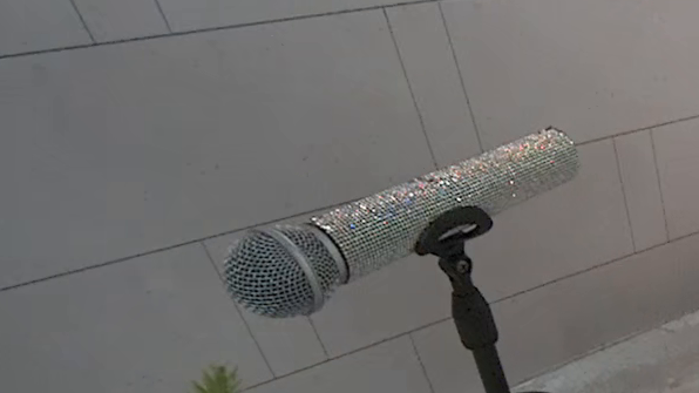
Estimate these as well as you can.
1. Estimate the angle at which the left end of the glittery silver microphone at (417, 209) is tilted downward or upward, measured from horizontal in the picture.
Down by 23°.
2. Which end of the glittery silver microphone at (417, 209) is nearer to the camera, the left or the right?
Left.
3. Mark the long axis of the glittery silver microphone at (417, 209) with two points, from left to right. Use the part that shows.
(229, 290) and (574, 141)
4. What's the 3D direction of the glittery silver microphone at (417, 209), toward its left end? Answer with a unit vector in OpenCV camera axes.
x=-0.80, y=0.40, z=-0.45
